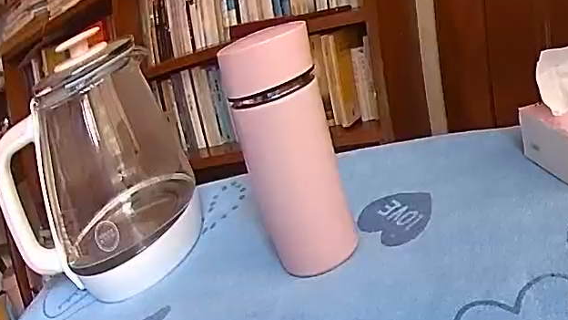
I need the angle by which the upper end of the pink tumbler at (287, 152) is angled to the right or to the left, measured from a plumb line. left by 2°
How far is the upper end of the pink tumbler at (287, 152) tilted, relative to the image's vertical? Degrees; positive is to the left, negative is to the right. 17
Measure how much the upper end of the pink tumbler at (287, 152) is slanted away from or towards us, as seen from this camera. towards by 19°
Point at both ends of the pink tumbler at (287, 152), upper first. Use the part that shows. (256, 31) and (329, 269)
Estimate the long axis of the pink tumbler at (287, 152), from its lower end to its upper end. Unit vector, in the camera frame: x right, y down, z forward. (-0.33, -0.89, -0.32)
